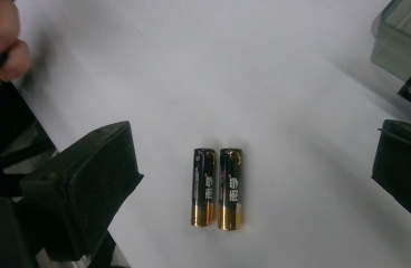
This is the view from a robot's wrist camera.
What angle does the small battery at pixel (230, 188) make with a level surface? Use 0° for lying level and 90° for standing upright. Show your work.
Ends: lower (228, 230); upper (231, 148)
Axis, upper to lower (right, down, forward): [-0.05, 0.99, -0.10]
Up: [-0.47, -0.15, -0.87]
Result: 2°
